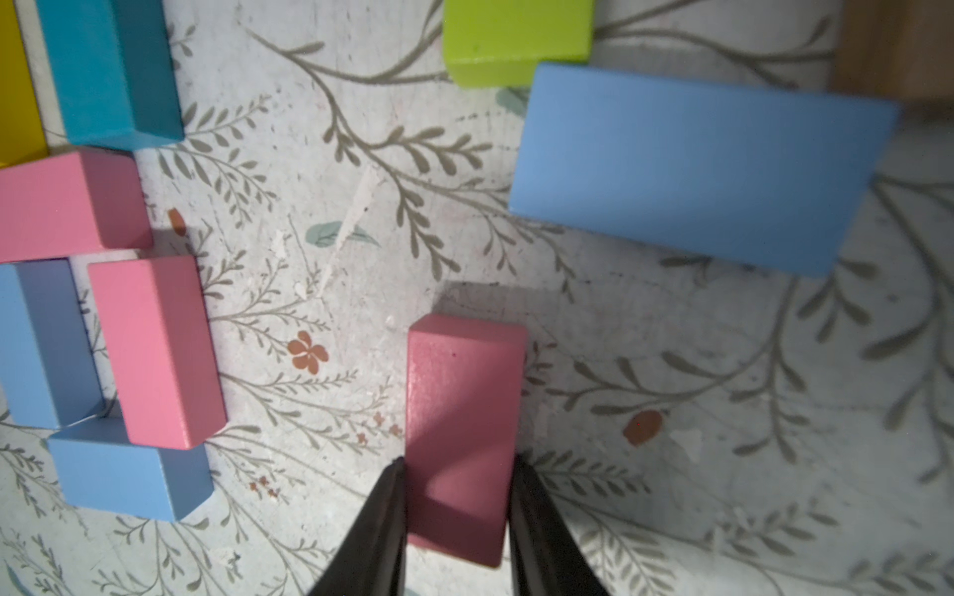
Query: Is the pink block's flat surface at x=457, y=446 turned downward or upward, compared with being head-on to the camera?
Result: down
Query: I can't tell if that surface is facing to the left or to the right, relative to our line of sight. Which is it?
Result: left
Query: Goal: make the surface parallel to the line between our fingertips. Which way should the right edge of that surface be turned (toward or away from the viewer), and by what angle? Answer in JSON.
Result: {"turn": "away", "degrees": 10}
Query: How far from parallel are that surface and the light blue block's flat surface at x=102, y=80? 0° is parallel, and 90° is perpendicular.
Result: 3°
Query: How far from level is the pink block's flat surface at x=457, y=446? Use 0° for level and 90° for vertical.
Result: 4°
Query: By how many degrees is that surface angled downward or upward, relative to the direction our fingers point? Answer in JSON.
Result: {"direction": "up", "degrees": 16}
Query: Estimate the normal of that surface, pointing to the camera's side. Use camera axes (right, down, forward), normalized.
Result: [-0.14, 0.19, -0.97]
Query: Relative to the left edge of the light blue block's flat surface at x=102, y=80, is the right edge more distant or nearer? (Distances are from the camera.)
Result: nearer
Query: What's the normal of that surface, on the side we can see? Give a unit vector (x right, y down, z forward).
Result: [-0.20, 0.20, -0.96]
